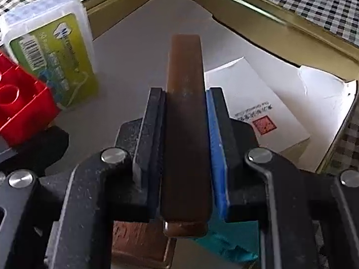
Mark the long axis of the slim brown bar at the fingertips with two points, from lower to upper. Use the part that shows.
column 184, row 236 and column 187, row 34

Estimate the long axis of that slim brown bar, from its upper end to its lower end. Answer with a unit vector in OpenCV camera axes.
x=-0.02, y=0.85, z=-0.52

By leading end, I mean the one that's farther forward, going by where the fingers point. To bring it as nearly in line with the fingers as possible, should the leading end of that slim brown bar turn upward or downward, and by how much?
Turn it 22 degrees downward

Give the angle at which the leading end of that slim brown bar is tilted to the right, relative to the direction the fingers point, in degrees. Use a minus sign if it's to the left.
1

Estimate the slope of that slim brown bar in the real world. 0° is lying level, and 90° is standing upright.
0 degrees

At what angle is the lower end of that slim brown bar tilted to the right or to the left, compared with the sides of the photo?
1 degree to the left

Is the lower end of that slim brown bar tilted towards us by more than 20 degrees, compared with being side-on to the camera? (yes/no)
Yes

